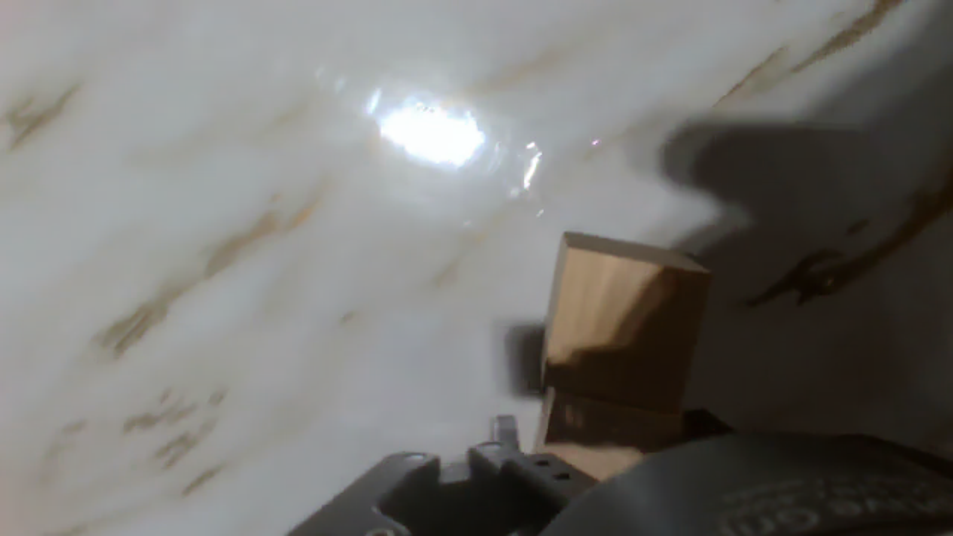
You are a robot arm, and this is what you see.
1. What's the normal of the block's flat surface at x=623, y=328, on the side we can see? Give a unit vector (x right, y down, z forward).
(-0.09, 0.19, -0.98)
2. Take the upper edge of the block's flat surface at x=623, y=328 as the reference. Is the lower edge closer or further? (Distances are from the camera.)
further
